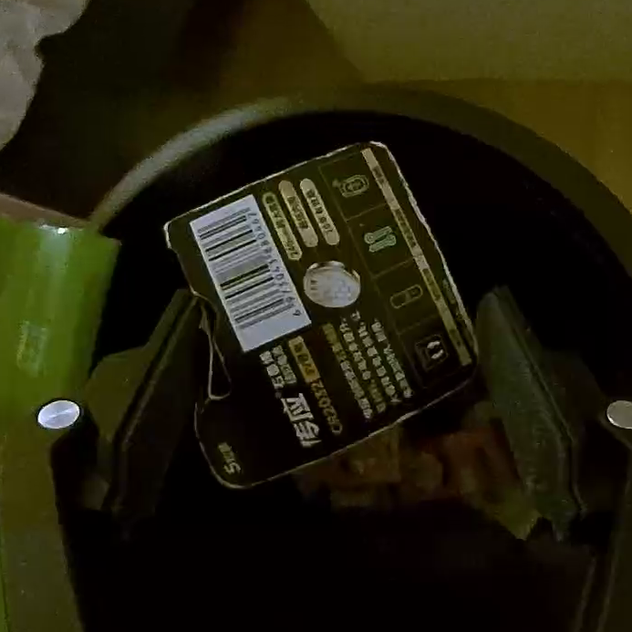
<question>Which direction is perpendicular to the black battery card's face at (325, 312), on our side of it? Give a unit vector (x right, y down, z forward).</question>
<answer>[-0.01, -0.11, -0.99]</answer>
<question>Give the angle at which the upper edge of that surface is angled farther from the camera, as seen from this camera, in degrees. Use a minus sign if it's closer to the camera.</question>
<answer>7</answer>
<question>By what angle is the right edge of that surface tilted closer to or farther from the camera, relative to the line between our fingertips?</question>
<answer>farther from the camera by 1°</answer>
